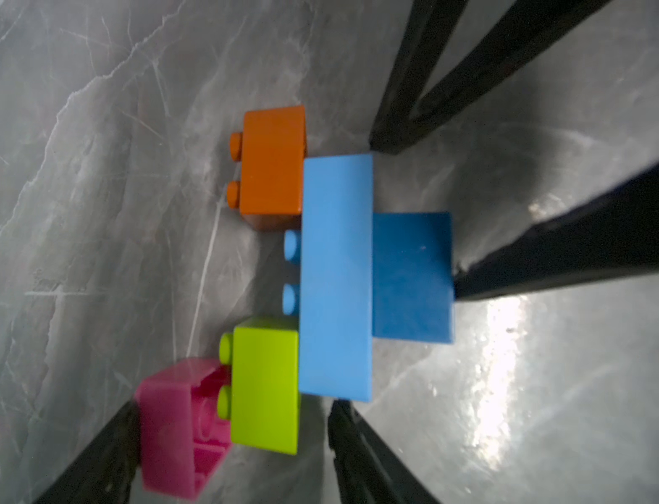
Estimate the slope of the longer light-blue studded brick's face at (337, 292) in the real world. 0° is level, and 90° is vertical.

1°.

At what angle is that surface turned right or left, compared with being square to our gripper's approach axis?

Left by 19°.

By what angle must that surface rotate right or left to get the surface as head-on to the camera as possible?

Turn it left by 2°.

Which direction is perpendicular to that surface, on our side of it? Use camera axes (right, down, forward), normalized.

(0.01, -0.12, -0.99)

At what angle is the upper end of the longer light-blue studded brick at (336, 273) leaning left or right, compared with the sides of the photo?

Left by 2°.

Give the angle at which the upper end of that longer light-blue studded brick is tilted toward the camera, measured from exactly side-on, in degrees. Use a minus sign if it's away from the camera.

-4

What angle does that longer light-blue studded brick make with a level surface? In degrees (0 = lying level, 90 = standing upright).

2°.

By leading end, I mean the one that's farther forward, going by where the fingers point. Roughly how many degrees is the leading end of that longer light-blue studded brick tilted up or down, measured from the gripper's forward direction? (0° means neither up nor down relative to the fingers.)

Up by 56°.

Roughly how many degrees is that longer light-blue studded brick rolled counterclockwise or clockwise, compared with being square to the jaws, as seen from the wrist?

0°.

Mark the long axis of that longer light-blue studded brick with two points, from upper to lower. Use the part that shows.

(331, 155) and (340, 398)

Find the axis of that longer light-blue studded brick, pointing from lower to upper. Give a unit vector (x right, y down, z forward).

(-0.04, -0.99, 0.13)

